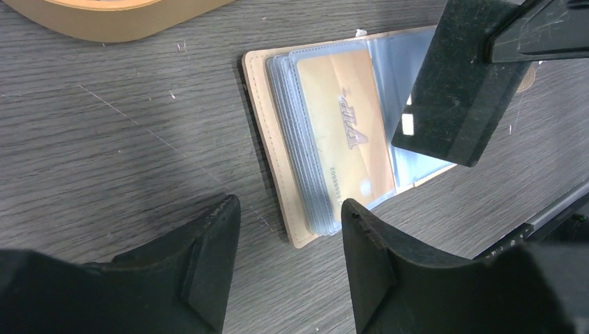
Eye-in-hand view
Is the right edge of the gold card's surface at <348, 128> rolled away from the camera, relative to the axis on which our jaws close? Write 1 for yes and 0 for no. 1
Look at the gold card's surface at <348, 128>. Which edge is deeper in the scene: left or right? Right.
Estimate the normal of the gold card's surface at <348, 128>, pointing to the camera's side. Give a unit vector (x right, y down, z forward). x=0.54, y=0.02, z=-0.84
